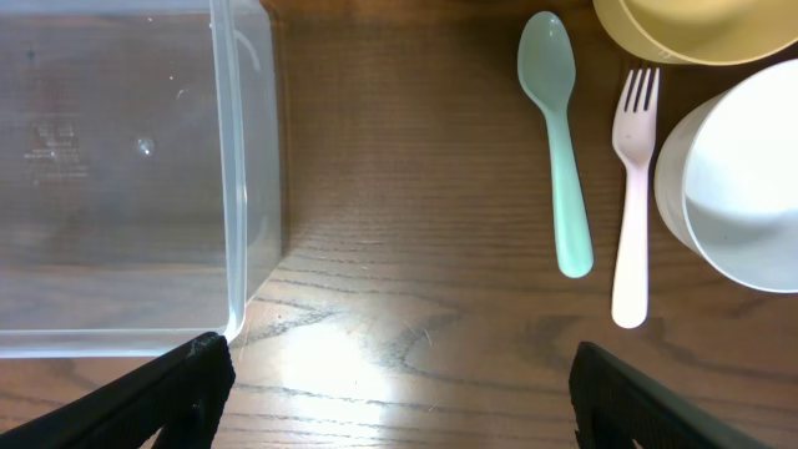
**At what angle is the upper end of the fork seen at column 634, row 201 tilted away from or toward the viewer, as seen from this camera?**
7° toward

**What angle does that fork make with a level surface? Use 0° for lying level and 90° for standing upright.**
0°

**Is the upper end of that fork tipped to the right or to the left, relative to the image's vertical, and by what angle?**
2° right

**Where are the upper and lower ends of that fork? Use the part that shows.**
column 639, row 69 and column 629, row 328

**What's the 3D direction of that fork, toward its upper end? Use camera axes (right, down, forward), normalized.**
x=-0.05, y=-0.99, z=-0.16

